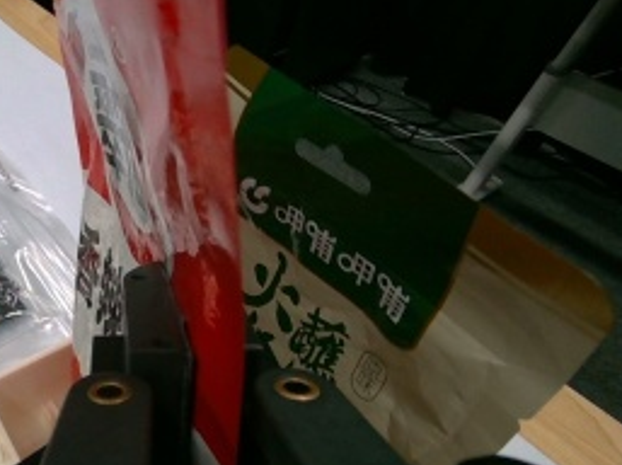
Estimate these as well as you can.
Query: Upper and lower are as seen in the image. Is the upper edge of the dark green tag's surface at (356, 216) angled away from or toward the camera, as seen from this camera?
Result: Toward
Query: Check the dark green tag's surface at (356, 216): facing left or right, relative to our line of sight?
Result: Left
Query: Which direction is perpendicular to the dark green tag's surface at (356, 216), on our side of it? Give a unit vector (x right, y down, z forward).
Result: x=-0.69, y=0.27, z=-0.67
